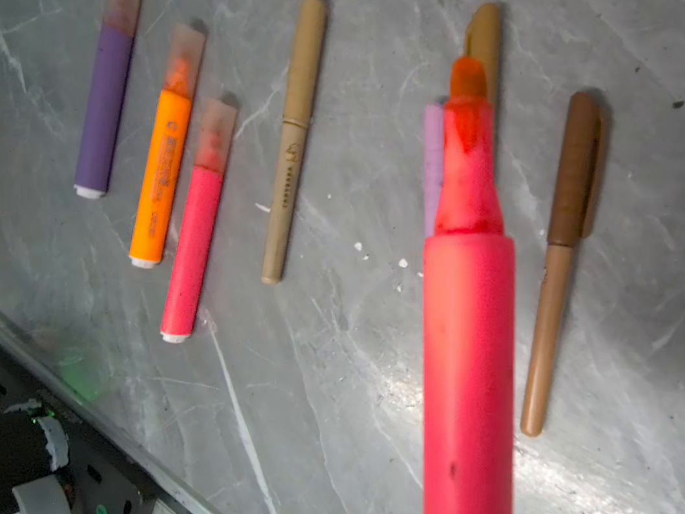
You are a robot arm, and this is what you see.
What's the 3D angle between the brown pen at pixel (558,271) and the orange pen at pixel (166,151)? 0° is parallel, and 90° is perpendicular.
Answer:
8 deg
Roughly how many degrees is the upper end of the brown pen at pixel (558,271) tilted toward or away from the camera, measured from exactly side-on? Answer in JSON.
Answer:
{"direction": "toward", "degrees": 1}
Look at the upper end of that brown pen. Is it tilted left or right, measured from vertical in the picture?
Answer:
right
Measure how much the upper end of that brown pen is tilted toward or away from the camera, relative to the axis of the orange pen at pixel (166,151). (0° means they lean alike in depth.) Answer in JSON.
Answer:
{"direction": "toward", "degrees": 1}
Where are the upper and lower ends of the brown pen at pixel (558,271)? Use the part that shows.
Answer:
(592,92) and (527,435)
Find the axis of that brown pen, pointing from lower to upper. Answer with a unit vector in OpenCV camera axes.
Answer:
x=0.14, y=-0.99, z=-0.07
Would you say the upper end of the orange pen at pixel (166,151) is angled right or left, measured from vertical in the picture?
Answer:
right
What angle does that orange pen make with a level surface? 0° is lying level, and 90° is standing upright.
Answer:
1 deg
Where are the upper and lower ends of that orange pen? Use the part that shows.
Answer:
(190,27) and (143,267)
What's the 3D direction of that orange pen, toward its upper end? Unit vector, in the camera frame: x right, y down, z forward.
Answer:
x=0.27, y=-0.96, z=-0.10
